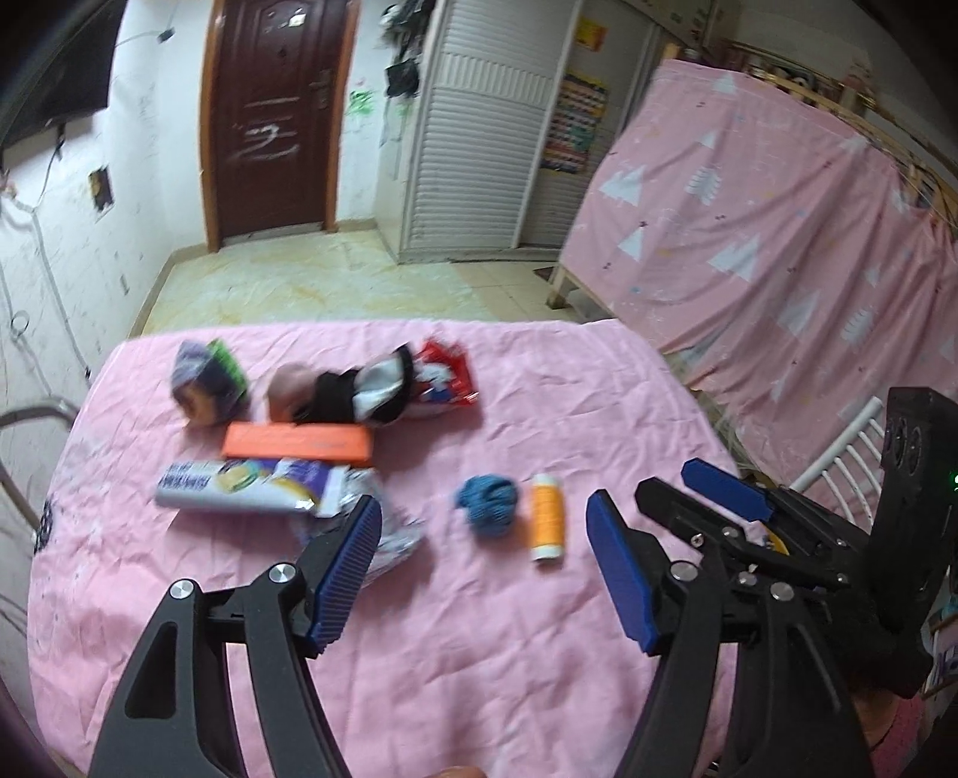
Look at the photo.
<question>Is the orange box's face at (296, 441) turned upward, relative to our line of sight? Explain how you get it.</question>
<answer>Normal (right, down, forward): x=0.20, y=-0.67, z=-0.72
Result: yes</answer>
